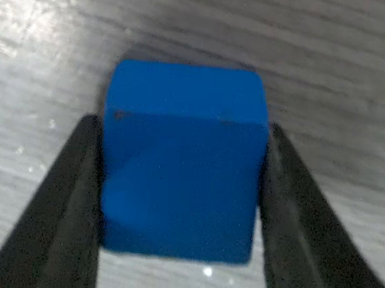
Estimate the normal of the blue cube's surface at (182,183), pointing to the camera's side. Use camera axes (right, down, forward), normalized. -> (-0.01, 0.64, -0.77)
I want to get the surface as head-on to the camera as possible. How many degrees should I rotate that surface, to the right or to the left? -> turn it right by 2°
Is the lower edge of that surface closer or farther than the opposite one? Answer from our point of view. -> farther
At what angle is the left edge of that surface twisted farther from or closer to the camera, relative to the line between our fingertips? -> farther by 2°
